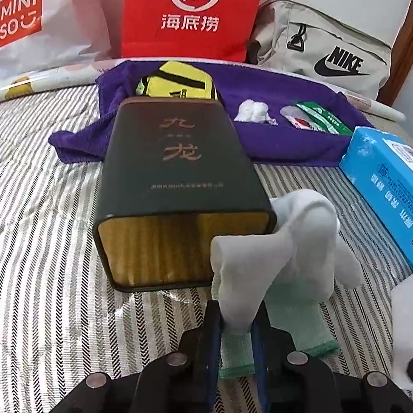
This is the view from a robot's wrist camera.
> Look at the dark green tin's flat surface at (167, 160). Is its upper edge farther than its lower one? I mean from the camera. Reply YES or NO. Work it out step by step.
Normal (right, down, forward): (0.11, -0.70, -0.71)
Result: YES
